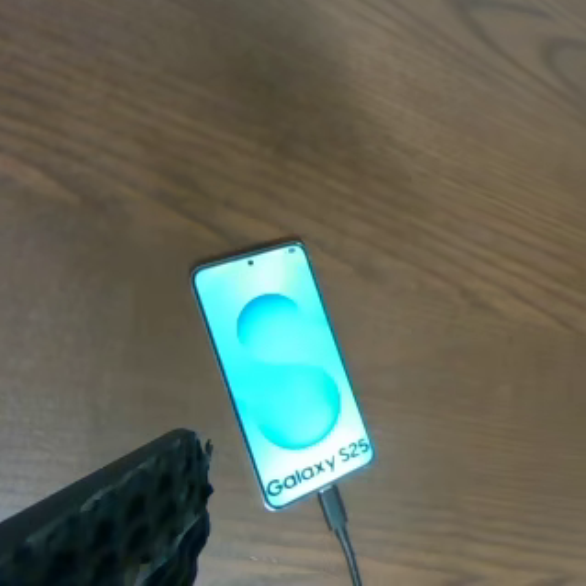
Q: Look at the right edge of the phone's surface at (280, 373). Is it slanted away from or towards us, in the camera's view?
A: Away from us.
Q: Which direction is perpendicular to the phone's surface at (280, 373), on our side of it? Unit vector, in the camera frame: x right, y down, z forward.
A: x=0.22, y=-0.14, z=-0.96
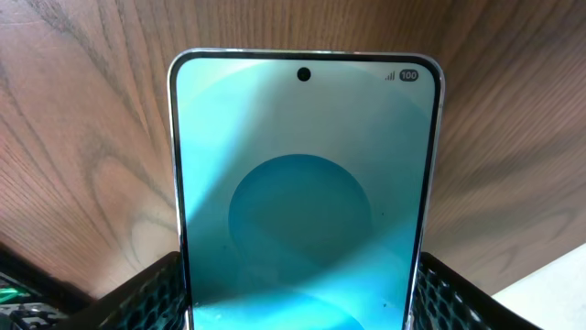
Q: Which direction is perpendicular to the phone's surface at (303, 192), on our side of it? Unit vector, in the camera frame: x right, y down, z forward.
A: x=-0.02, y=0.32, z=-0.95
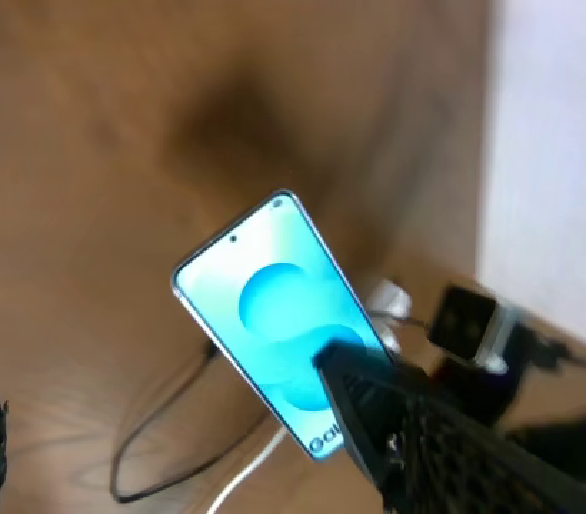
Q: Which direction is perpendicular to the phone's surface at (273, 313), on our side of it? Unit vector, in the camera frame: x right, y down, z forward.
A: x=0.42, y=0.27, z=-0.86
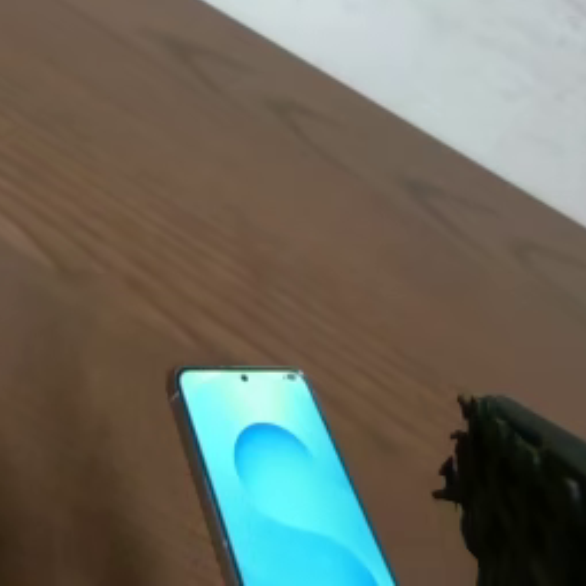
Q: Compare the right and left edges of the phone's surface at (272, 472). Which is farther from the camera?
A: The right edge.
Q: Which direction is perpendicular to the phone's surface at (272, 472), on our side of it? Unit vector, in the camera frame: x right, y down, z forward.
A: x=0.53, y=-0.60, z=-0.60
